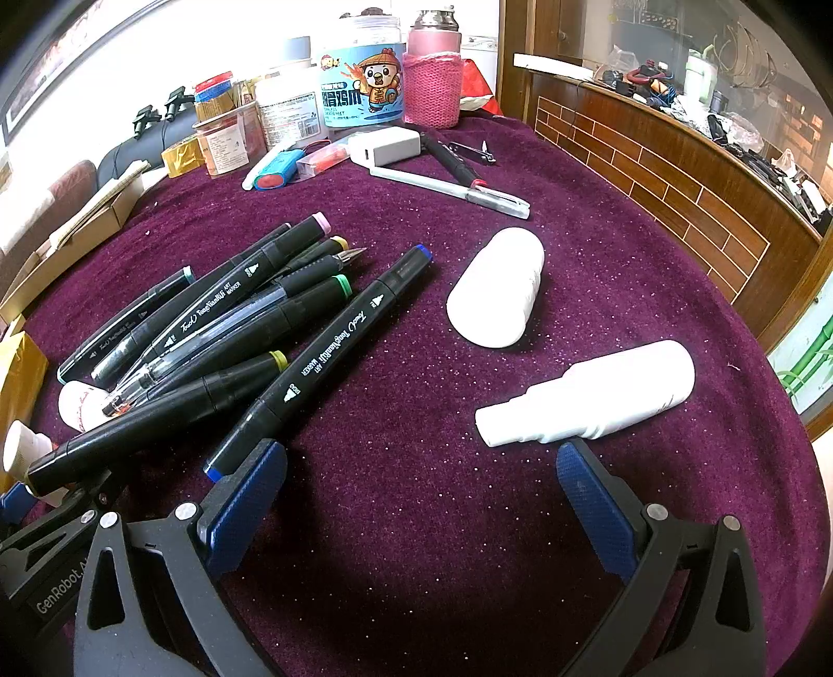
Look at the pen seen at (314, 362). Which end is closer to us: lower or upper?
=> the lower end
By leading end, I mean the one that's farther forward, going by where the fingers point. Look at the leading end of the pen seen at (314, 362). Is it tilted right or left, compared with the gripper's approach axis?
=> right
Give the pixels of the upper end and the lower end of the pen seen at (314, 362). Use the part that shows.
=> (428, 250) and (211, 480)
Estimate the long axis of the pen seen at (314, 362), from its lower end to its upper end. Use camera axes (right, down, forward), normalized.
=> (0.56, -0.67, 0.49)
